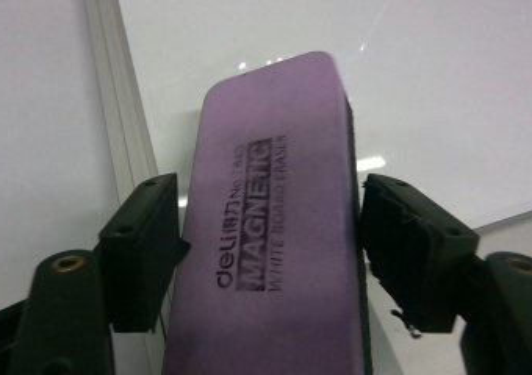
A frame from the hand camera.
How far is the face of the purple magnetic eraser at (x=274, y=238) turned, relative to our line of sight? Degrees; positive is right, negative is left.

-20

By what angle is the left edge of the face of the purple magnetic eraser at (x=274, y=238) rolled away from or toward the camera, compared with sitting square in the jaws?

25° away

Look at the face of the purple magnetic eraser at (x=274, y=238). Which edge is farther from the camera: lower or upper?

upper

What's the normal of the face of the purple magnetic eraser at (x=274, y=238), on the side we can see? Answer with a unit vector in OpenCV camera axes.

[-0.35, -0.41, -0.84]

